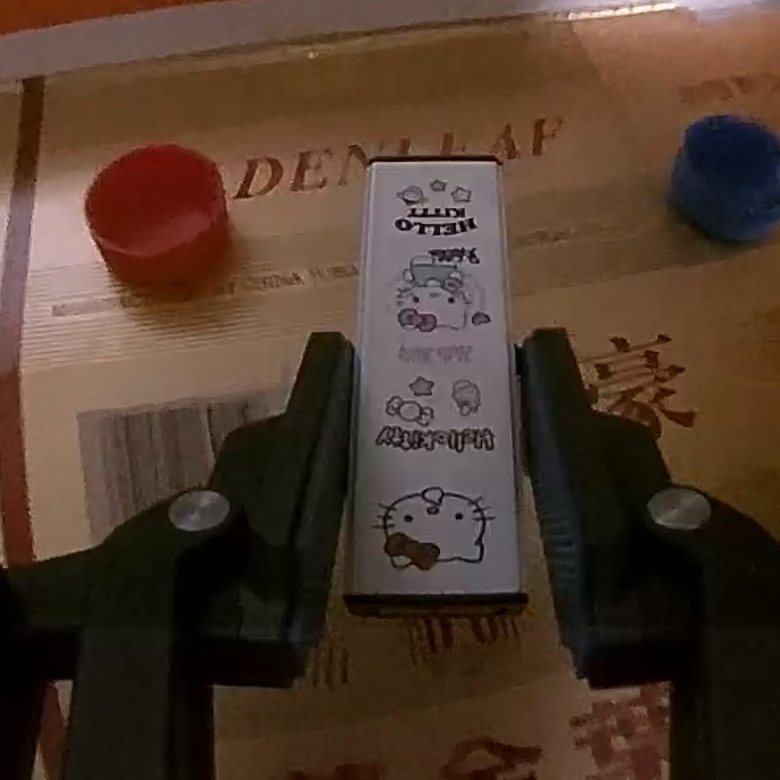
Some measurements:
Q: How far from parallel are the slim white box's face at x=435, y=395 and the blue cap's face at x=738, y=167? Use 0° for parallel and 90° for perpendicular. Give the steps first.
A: Normal (right, down, forward): (-0.02, -0.33, -0.94)
Other normal: (0.04, -0.32, -0.95)
Result: 4°.
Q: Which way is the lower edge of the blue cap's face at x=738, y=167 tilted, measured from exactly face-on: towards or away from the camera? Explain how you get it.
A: Normal (right, down, forward): (0.04, -0.32, -0.95)
Result: Towards.
